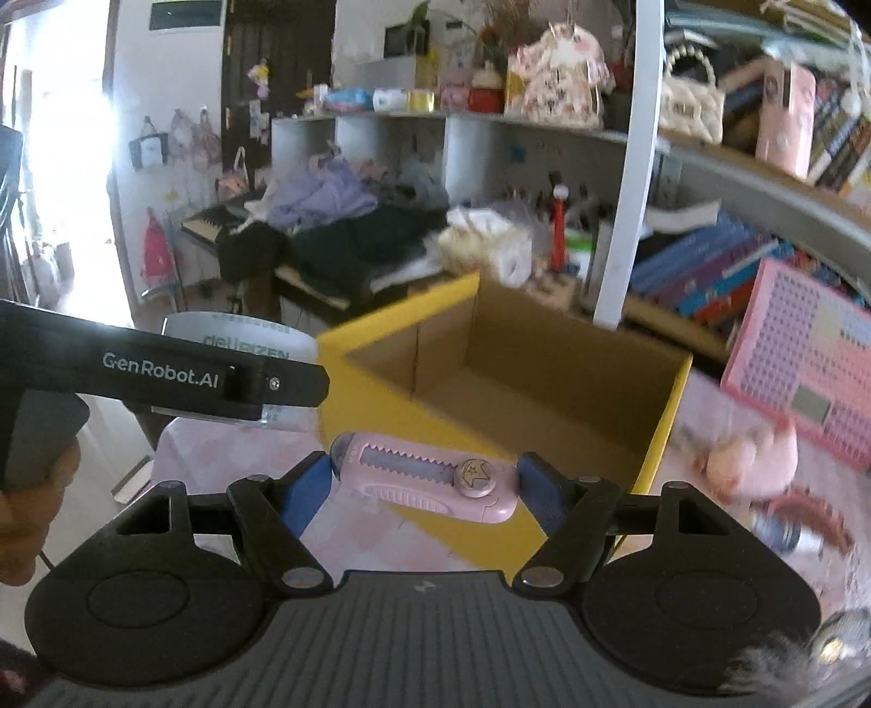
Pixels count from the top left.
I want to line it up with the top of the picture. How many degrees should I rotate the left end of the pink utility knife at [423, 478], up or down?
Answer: turn it 13° down
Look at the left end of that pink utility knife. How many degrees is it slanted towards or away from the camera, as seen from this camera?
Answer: 3° away
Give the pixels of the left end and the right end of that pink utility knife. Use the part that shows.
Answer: [329, 455] and [518, 497]
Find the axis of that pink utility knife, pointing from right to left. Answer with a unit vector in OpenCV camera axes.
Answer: [-0.98, -0.20, 0.08]
